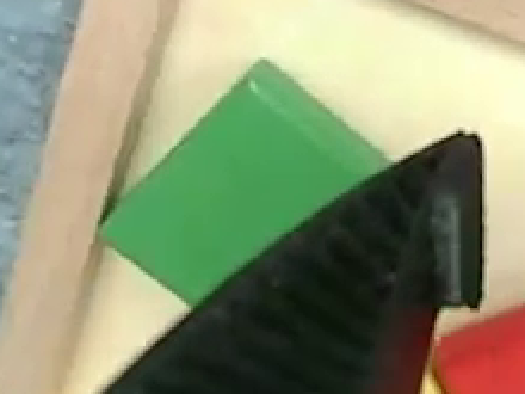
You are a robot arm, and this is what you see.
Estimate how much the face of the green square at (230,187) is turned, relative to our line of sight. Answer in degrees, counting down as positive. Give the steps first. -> Normal (right, down, forward): x=-0.25, y=0.52, z=-0.82
Result: 32
